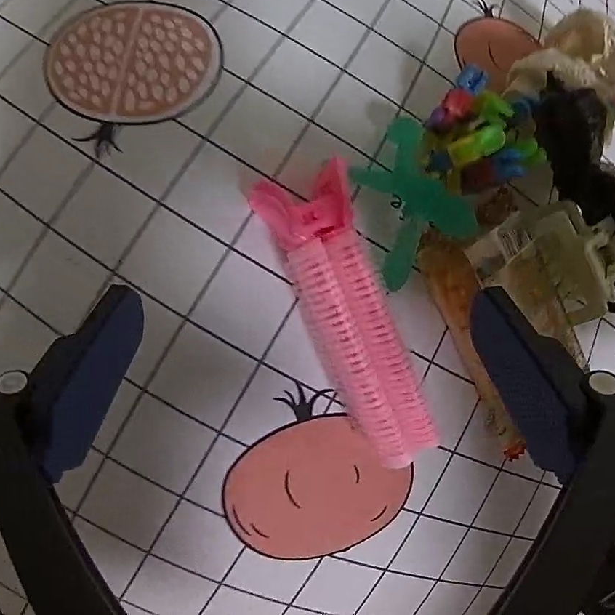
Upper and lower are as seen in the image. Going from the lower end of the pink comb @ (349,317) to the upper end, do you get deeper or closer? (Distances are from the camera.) Closer
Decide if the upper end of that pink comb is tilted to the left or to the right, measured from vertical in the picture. To the left
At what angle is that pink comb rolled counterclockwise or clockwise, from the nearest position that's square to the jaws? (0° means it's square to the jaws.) Counterclockwise by 25°
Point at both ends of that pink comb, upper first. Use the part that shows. (288,170) and (411,463)
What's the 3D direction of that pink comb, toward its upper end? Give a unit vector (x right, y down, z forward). [-0.38, -0.92, -0.09]
